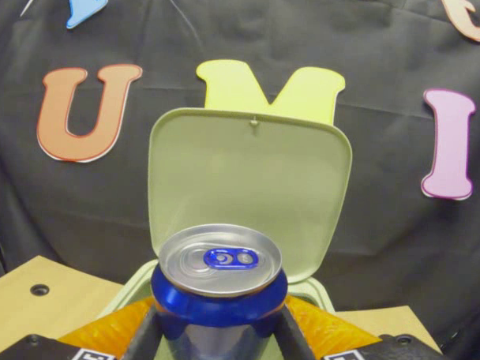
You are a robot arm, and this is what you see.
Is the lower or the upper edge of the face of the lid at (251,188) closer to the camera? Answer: Upper.
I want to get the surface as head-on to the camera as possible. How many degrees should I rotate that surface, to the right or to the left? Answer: 0 degrees.
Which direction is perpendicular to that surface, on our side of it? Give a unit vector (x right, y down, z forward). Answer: [-0.05, 0.26, -0.97]
